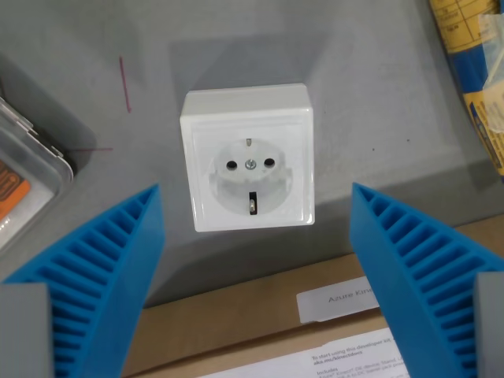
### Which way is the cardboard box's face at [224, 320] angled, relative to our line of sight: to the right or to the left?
to the left

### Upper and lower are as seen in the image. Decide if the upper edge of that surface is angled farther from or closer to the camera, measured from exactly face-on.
farther from the camera

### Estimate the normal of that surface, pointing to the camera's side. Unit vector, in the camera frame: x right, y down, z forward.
(-0.31, -0.89, -0.34)

